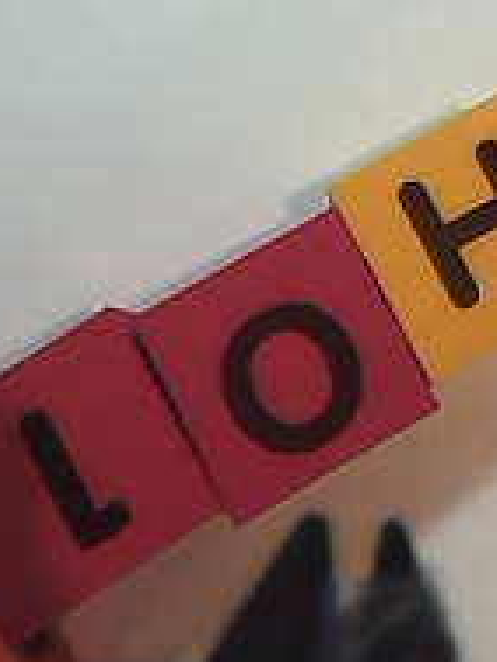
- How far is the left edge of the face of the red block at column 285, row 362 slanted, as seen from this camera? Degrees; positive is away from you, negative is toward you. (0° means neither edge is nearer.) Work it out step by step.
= Normal (right, down, forward): (-0.09, -0.05, -0.99)
Result: 4
